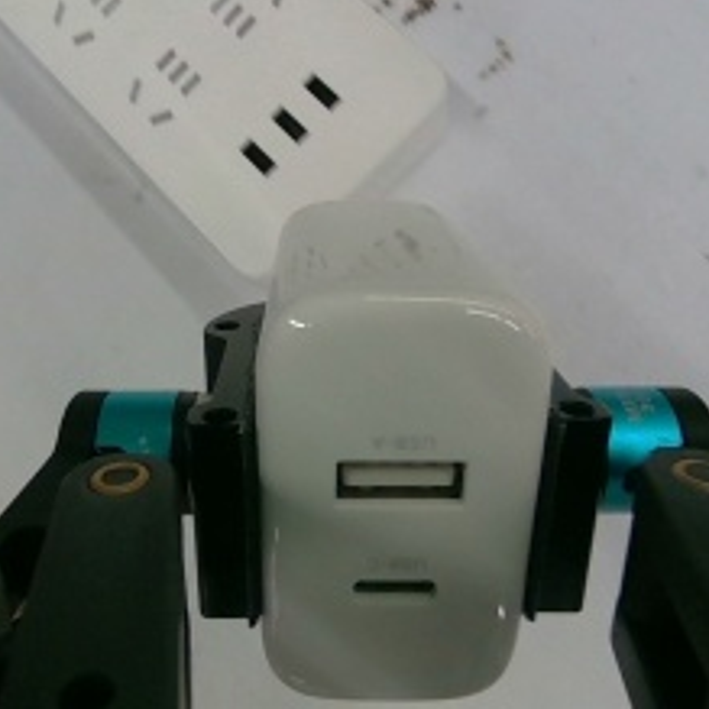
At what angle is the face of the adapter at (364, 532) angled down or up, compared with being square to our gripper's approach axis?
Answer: 1 deg down
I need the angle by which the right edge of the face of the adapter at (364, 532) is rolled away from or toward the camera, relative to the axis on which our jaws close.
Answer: 1 deg toward
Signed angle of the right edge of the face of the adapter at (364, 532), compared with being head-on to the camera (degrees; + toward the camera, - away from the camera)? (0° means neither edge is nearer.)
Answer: -5
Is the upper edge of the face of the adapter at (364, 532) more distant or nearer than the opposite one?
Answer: nearer
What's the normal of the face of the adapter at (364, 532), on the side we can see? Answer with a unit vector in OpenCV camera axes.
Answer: [0.07, 0.37, -0.93]
